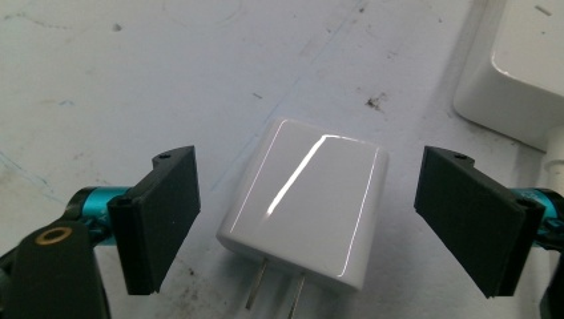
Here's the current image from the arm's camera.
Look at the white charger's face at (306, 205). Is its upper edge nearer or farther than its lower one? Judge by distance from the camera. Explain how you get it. Normal (right, down, forward): x=0.01, y=-0.48, z=-0.88
Result: farther
